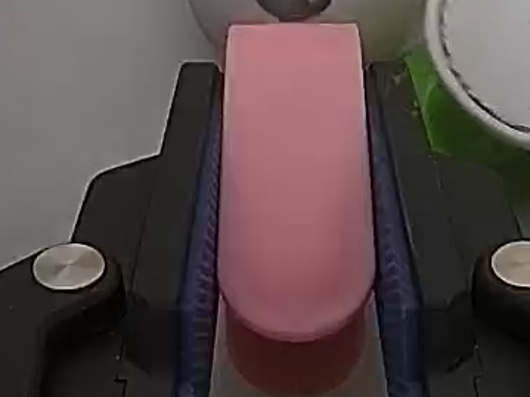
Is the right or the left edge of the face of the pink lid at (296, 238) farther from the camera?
Right.
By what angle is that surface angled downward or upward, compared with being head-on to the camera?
Up by 3°.
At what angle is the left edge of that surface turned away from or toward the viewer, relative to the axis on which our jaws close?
Toward by 9°.
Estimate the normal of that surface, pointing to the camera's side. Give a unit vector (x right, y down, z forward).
[0.15, -0.10, -0.98]
